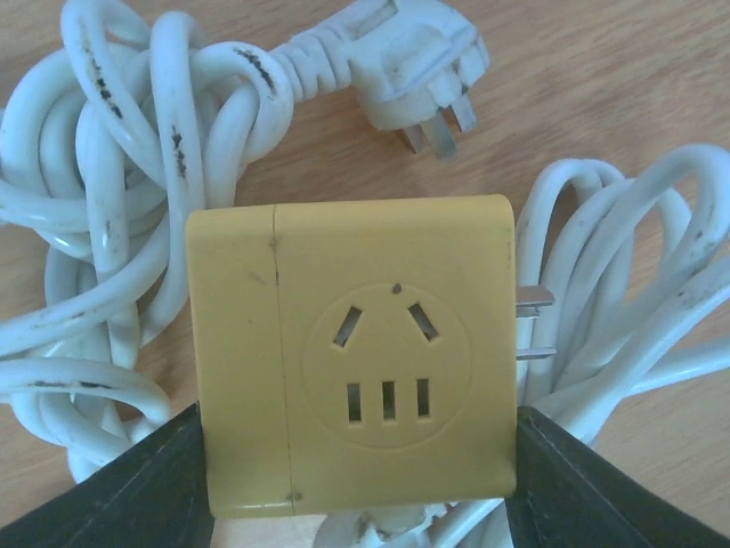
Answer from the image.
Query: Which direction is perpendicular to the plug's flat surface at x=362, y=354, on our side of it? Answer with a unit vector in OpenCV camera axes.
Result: x=0.04, y=0.08, z=-1.00
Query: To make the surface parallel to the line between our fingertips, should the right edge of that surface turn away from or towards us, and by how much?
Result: turn it 3° towards us
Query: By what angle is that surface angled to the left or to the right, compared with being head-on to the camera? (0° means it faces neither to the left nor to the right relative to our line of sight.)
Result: 2° right
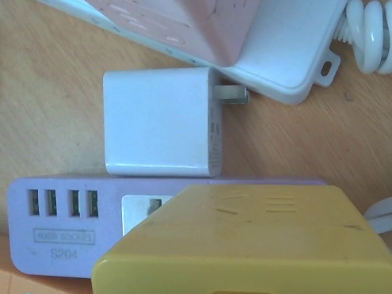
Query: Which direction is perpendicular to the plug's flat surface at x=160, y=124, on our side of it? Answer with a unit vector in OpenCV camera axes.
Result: x=-0.30, y=-0.04, z=-0.95
